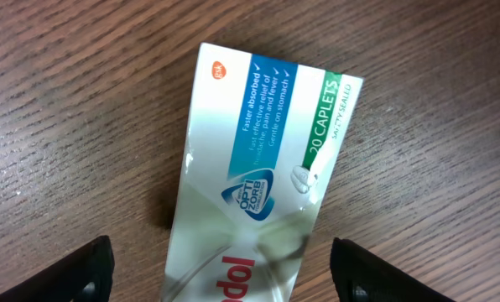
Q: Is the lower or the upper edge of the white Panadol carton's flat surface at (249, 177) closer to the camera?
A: Upper
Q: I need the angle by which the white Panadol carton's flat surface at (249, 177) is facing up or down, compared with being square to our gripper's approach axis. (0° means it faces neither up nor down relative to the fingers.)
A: Up by 7°
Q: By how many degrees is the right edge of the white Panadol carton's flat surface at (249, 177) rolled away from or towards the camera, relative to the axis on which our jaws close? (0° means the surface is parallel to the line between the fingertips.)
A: Away by 3°
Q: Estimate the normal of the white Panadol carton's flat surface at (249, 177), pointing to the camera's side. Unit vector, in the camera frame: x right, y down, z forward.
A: (0.11, 0.30, -0.95)
